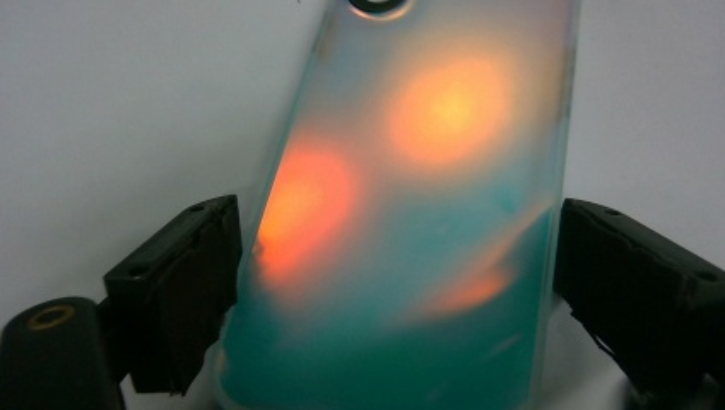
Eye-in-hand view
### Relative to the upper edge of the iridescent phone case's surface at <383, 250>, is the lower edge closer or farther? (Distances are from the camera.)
Closer

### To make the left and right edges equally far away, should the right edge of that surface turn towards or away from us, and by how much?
Turn it 2° away from us

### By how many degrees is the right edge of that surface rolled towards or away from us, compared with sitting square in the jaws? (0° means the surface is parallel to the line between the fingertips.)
5° towards

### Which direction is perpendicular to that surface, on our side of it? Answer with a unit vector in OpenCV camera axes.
x=-0.09, y=-0.27, z=-0.96

